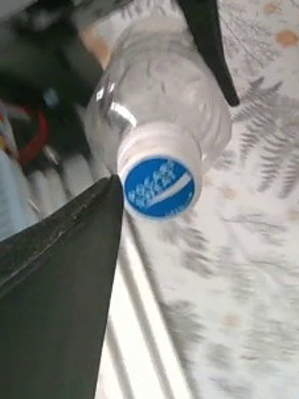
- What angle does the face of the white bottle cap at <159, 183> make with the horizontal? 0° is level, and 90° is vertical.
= 50°
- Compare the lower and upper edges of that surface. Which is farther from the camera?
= the lower edge
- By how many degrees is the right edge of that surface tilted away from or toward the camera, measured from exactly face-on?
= away from the camera by 2°
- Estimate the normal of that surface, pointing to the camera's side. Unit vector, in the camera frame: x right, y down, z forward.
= (0.02, 0.42, -0.91)
